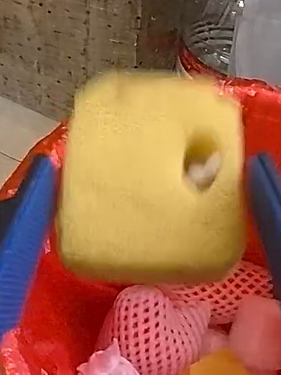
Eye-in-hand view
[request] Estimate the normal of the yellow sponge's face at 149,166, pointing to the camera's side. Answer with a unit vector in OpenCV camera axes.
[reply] x=0.05, y=-0.43, z=-0.90
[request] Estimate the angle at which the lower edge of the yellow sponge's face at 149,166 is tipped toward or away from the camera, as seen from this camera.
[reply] 28 deg toward
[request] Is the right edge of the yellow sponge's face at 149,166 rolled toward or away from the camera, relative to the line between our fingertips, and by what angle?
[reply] 3 deg away
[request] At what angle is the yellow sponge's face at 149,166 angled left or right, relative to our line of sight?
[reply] 5 deg right
